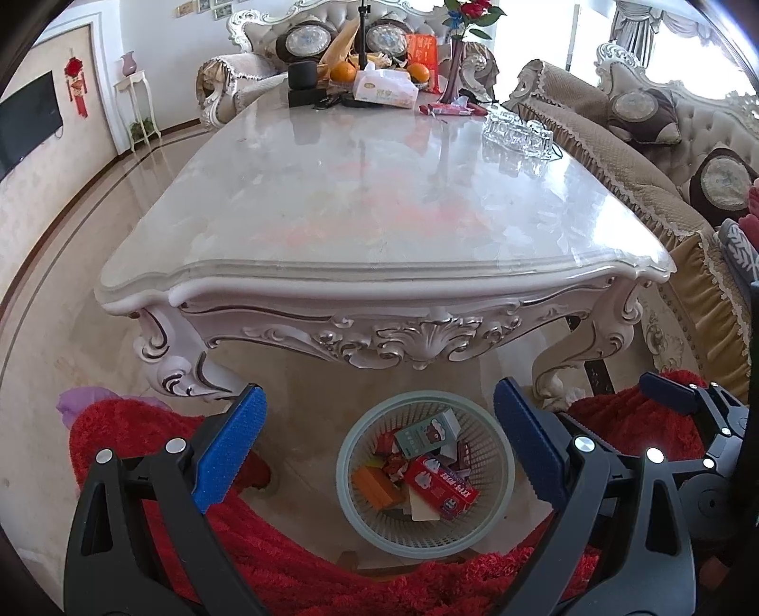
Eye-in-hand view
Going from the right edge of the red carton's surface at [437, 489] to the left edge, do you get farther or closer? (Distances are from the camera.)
farther
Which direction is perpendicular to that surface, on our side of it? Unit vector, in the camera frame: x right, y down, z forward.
[-0.62, -0.10, -0.78]
